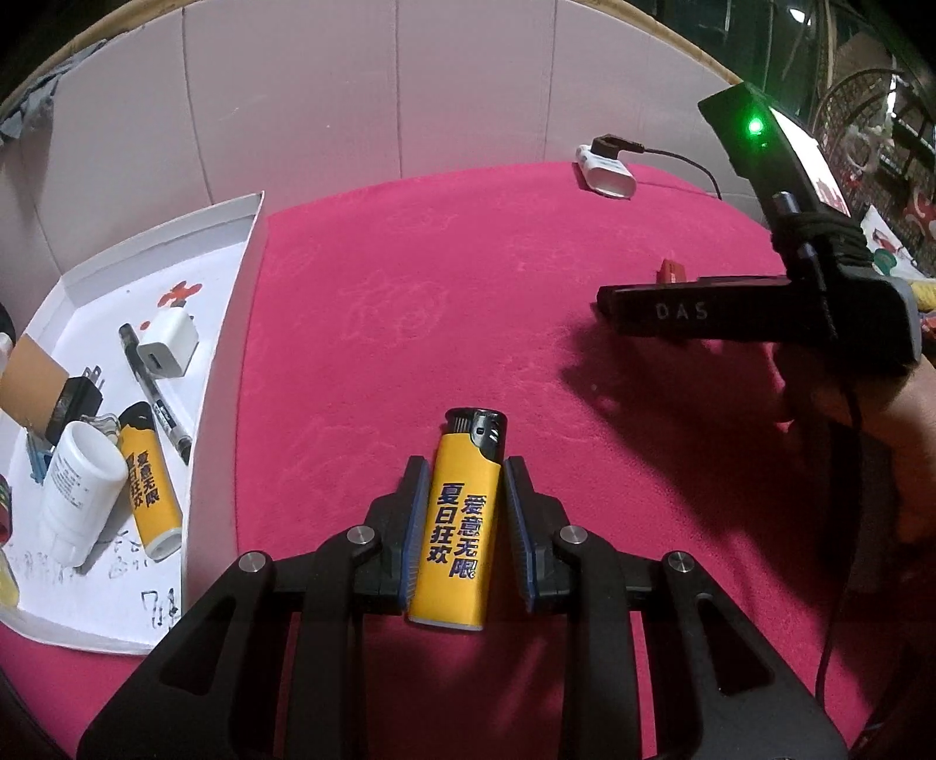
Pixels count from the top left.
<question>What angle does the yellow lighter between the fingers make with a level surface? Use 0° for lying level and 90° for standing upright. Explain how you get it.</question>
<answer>Ends: upper (x=477, y=408); lower (x=446, y=628)
Axis, lower to upper (right, down, forward): x=0.12, y=-0.81, z=0.58
Up: x=0.04, y=-0.64, z=-0.77
Result: 4°</answer>
